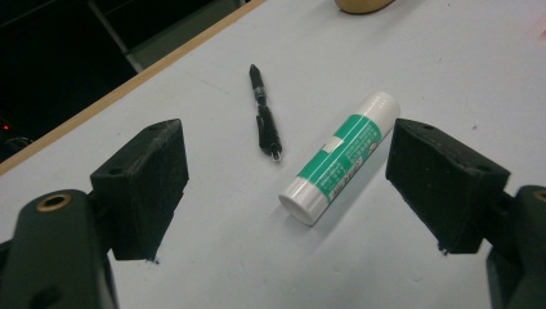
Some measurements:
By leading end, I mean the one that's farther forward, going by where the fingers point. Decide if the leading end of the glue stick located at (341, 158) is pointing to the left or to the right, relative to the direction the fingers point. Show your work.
Ends: upper (392, 97); lower (293, 215)
Axis, lower to upper (right, down, forward): [0.65, -0.67, 0.34]
Fingers: [0.00, -0.30, 0.95]
Result: to the right
